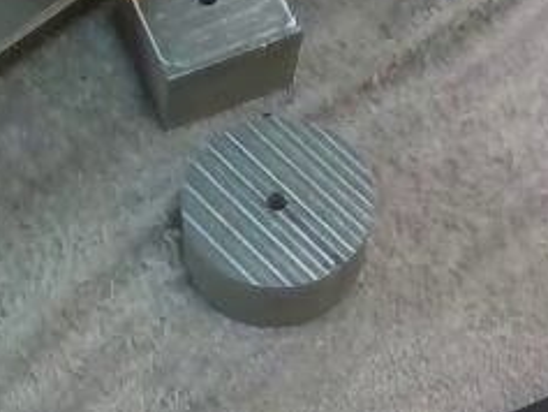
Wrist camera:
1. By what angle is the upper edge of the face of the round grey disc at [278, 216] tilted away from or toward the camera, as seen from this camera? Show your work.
Normal (right, down, forward): [0.02, -0.40, -0.92]
Result: Away by 23 degrees.
